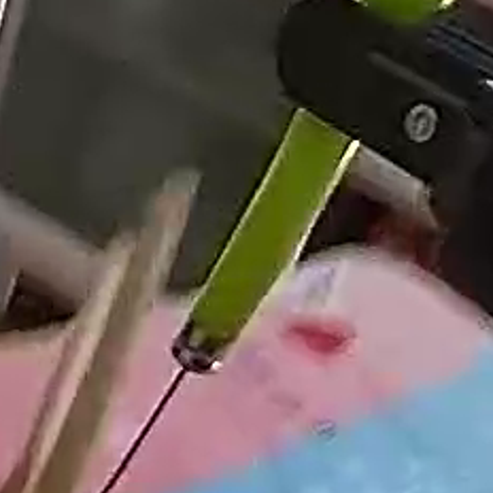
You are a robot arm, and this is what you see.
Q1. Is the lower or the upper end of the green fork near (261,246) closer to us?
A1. upper

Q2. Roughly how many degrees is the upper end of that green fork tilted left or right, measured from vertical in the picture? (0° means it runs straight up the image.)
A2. 30 degrees right

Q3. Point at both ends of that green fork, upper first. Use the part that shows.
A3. (328,122) and (188,367)

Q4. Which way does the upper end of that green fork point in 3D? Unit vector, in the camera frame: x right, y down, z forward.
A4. (0.47, -0.79, -0.39)

